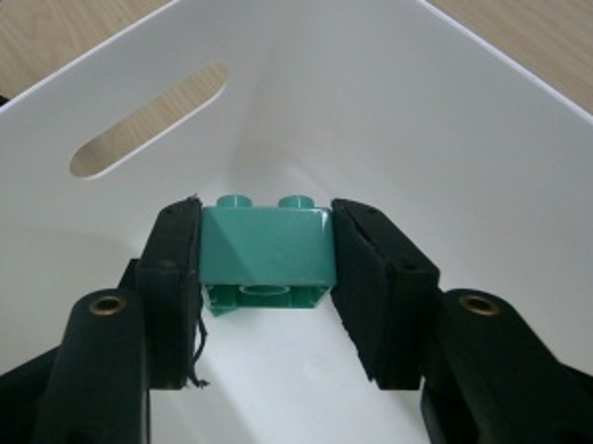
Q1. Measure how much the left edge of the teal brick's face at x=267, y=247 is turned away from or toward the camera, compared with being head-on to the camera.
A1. 5° toward the camera

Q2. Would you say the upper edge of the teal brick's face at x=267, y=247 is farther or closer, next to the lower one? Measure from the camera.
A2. farther

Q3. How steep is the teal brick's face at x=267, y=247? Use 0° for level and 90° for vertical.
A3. 6°

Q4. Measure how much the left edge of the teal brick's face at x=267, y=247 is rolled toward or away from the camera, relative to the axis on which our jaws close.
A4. 0°

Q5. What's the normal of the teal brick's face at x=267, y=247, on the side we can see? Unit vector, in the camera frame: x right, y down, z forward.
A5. [0.15, -0.30, -0.94]

